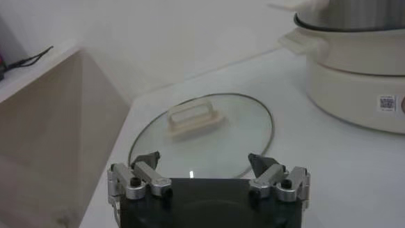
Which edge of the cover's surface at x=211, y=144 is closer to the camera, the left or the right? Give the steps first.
Normal (right, down, forward): x=-0.29, y=-0.78, z=-0.56
Result: the right edge

